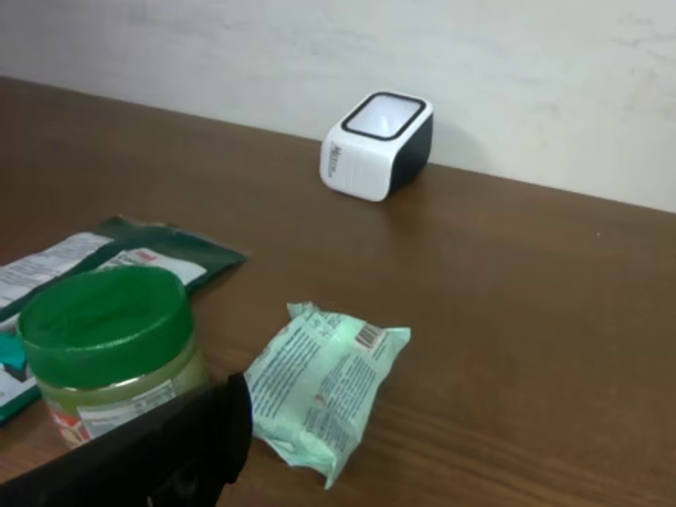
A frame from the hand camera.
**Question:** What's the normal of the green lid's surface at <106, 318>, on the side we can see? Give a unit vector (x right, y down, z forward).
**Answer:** (-0.01, -0.79, -0.62)

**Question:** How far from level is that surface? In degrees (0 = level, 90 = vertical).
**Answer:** 6°

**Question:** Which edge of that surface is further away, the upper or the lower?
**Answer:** the upper edge

